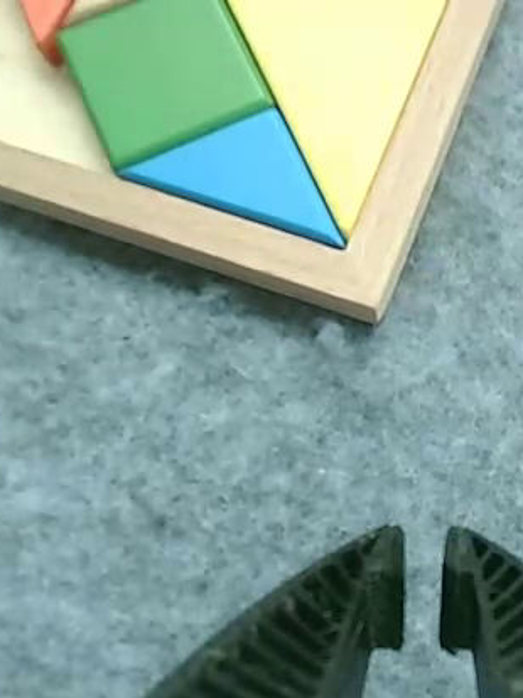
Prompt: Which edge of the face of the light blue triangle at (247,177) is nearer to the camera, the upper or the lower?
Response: Lower.

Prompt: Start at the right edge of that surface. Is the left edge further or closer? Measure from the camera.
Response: Further.

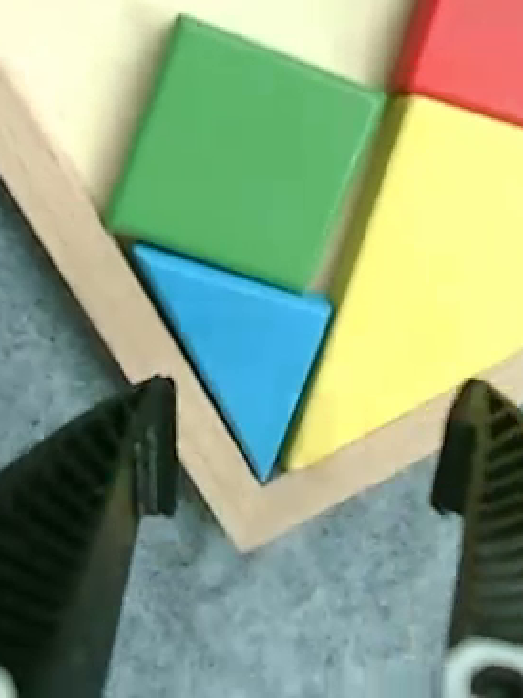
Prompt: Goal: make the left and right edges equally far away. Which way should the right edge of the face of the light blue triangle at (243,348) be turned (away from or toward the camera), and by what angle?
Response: Turn it 7° toward the camera.

